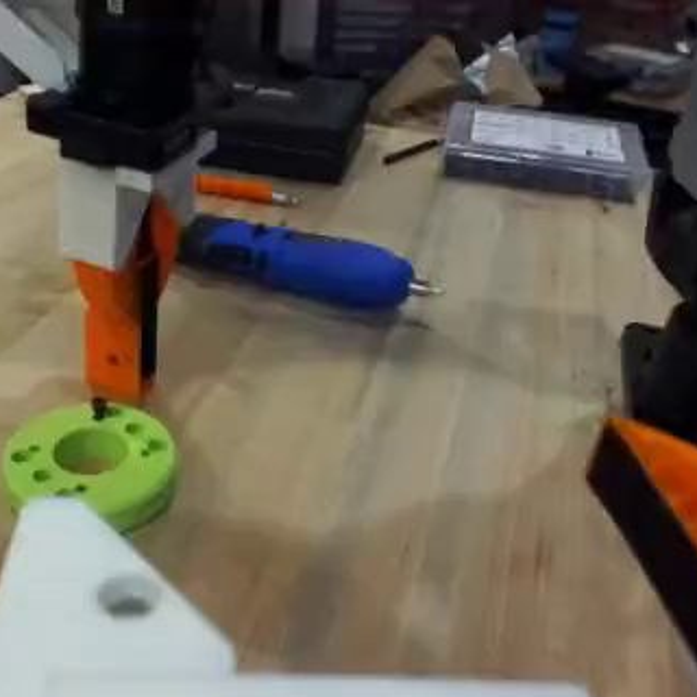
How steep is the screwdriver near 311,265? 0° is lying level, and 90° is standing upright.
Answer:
2°
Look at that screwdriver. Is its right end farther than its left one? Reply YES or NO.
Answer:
NO
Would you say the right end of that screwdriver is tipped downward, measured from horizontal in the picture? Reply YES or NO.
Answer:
YES
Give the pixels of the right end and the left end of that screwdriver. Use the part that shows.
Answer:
441,292 and 183,238
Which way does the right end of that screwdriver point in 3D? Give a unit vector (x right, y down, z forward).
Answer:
[0.95, 0.24, -0.19]
